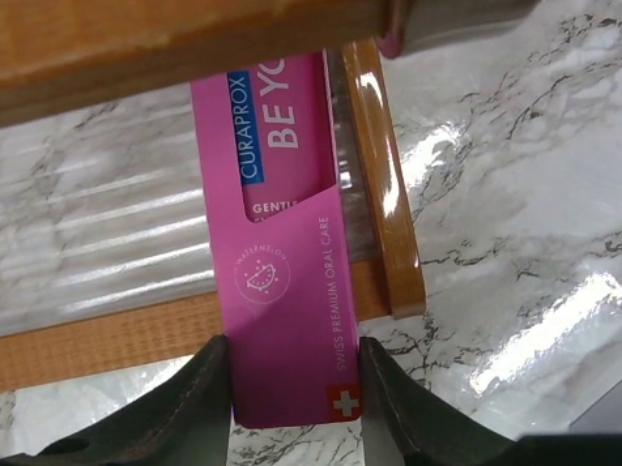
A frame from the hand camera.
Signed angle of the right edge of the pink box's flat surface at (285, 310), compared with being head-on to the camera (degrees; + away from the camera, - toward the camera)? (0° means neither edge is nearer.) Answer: -7
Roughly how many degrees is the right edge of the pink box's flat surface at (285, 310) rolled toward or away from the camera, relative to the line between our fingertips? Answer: Toward by 3°
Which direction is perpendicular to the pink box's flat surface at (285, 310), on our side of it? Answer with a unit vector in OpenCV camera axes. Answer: [-0.07, -0.05, -1.00]
